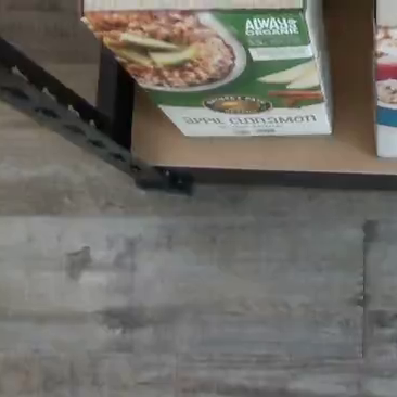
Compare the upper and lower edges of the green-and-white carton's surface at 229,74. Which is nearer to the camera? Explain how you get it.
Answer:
Normal (right, down, forward): (-0.04, 0.97, -0.24)
Result: Upper
